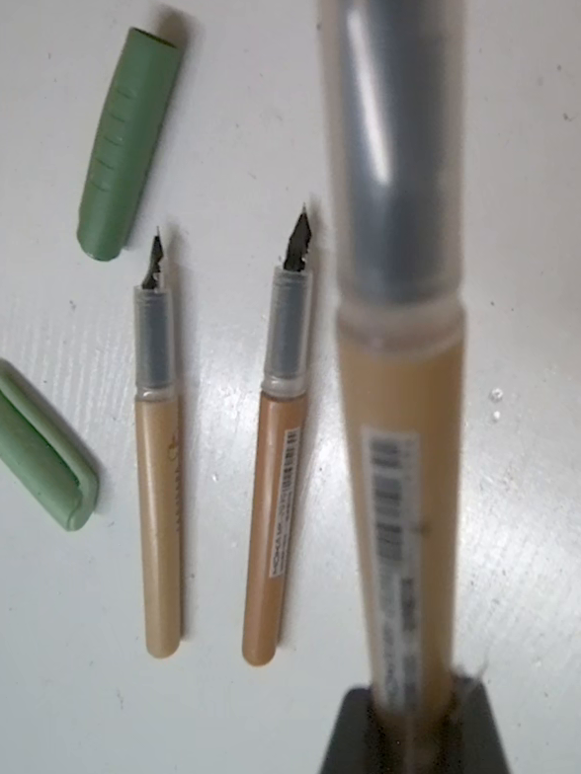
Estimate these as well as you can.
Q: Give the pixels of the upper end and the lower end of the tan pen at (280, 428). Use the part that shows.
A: (300, 209) and (259, 665)
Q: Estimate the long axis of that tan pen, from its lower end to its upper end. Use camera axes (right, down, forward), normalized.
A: (0.09, -0.95, -0.29)
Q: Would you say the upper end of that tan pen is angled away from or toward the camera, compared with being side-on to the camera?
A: Toward.
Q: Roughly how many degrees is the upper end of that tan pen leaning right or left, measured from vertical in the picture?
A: Right by 5°.
